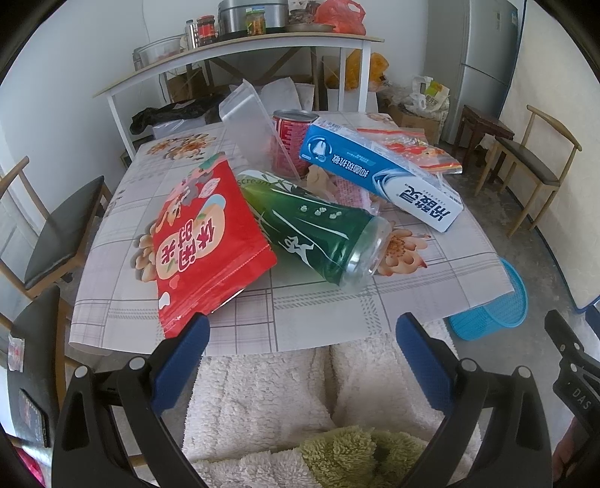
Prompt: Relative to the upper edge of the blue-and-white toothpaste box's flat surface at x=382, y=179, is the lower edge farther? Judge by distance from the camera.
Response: Yes.

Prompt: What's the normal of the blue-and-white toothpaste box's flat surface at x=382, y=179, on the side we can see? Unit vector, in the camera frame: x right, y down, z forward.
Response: x=-0.30, y=0.64, z=-0.71

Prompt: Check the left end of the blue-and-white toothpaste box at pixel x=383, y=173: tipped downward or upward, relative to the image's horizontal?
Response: Up.

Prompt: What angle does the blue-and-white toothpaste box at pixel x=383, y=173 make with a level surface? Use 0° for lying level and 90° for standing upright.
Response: 18 deg.

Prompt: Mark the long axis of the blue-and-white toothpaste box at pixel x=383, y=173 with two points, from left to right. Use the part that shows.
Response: x=305, y=136 and x=457, y=219

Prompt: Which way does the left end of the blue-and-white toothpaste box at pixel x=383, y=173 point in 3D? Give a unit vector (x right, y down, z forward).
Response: x=-0.91, y=-0.42, z=-0.01

